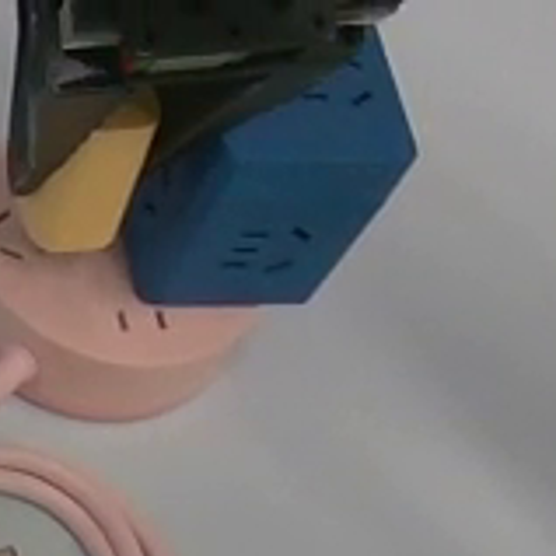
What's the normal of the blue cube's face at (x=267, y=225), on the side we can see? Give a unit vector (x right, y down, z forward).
[0.23, 0.80, -0.56]
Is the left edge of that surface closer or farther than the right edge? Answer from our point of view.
Closer.
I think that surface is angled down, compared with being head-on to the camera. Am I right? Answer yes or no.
Yes.
